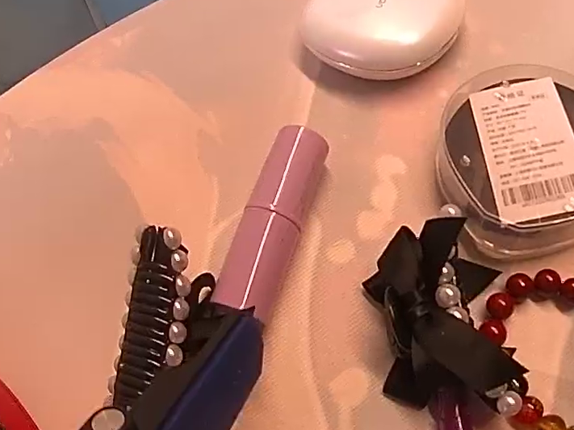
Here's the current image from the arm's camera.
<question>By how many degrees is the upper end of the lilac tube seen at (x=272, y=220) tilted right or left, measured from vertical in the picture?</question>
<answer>20 degrees right</answer>
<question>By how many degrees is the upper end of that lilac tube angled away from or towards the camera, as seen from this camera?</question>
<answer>21 degrees away</answer>
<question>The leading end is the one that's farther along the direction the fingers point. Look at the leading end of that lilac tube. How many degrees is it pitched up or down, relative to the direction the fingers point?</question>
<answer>43 degrees up</answer>
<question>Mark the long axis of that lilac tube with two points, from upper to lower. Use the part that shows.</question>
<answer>(x=308, y=128) and (x=240, y=314)</answer>
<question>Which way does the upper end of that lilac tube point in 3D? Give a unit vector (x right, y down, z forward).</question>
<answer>(0.32, -0.87, 0.37)</answer>
